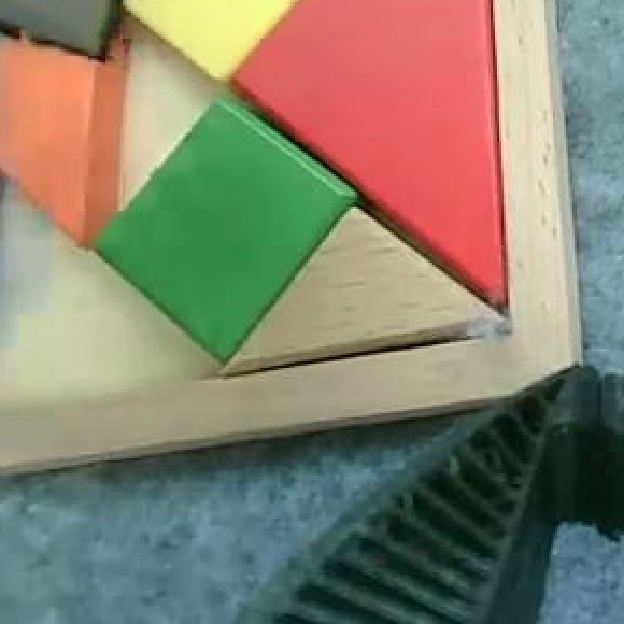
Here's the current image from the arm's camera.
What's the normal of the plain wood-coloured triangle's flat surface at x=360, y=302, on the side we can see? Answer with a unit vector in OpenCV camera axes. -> x=-0.48, y=-0.18, z=-0.86
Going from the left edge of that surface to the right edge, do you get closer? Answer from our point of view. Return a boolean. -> True
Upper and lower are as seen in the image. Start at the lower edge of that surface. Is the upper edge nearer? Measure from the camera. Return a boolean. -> False
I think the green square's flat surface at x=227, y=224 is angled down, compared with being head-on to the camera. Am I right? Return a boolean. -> False
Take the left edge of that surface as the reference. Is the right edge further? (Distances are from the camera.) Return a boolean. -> False
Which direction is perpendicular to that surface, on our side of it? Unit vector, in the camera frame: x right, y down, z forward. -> x=-0.50, y=-0.20, z=-0.84
